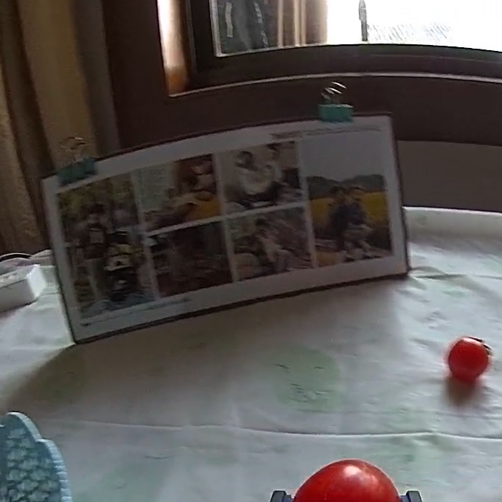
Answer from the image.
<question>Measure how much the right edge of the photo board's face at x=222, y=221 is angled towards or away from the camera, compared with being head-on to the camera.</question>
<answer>0°</answer>
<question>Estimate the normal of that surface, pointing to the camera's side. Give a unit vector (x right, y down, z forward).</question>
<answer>(0.06, 0.06, -1.00)</answer>
